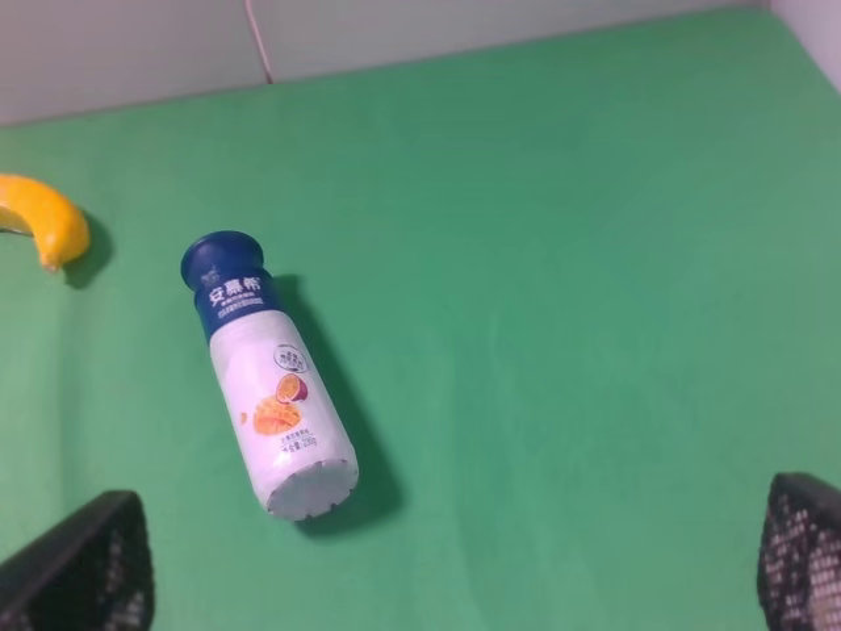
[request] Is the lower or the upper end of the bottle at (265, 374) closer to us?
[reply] lower
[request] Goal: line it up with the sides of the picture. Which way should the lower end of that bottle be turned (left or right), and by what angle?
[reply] turn it left by 23°
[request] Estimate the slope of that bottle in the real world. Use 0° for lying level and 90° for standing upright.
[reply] 1°
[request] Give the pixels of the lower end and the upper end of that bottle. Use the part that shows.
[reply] (323, 512) and (206, 235)
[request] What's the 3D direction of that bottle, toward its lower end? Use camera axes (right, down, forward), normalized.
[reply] x=0.42, y=0.67, z=-0.61
